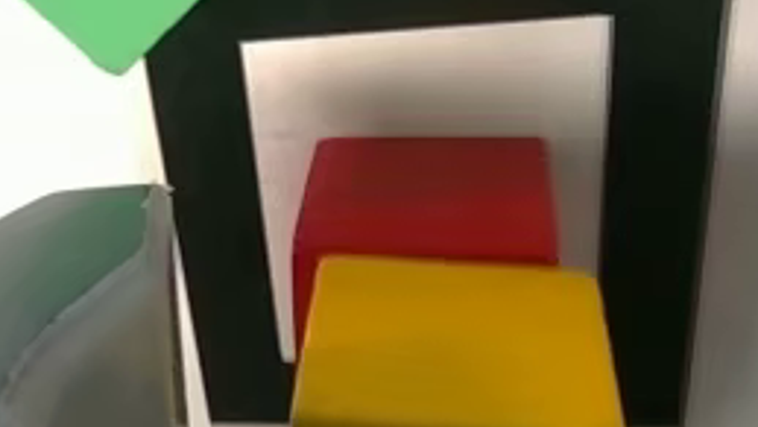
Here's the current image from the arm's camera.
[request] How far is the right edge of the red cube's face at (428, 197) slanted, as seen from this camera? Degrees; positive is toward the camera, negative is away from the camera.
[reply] -4
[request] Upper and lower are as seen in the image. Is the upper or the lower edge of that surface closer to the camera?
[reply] Lower.
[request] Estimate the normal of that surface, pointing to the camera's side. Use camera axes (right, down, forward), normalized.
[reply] [0.01, -0.88, -0.48]
